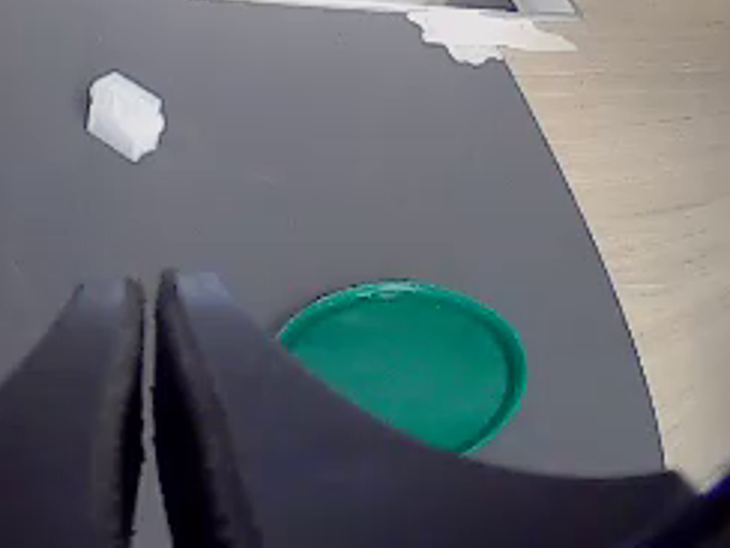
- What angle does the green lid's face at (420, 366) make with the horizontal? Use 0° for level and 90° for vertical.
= 2 degrees
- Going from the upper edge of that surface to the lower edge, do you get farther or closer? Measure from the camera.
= closer
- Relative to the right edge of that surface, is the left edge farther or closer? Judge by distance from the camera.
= closer
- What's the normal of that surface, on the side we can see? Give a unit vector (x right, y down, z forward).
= (0.26, -0.61, -0.75)
